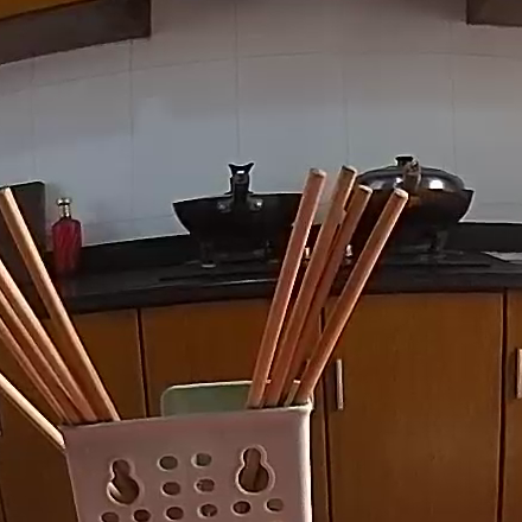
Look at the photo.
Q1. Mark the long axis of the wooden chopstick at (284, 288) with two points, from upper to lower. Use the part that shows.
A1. (318, 169) and (253, 408)

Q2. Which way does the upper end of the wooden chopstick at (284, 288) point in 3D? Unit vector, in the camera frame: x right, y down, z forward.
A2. x=0.21, y=-0.87, z=-0.44

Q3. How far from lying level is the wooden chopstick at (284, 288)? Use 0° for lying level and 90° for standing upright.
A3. 61°

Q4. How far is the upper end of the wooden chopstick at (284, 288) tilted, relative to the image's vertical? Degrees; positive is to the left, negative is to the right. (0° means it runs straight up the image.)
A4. -15

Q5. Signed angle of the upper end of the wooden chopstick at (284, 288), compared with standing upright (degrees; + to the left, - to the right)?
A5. -16

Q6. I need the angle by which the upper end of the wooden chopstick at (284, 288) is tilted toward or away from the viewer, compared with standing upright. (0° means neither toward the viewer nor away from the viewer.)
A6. 25° toward

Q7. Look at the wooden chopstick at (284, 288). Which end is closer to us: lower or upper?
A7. upper

